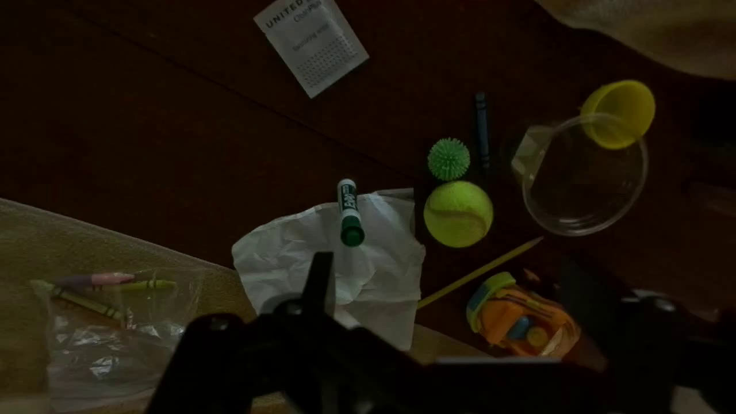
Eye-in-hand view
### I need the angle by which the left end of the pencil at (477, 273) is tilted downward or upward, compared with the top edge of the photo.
down by 29 degrees

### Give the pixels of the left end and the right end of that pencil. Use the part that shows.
(415, 307) and (542, 237)

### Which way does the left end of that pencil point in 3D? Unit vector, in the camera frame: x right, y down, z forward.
(-0.85, 0.51, 0.13)

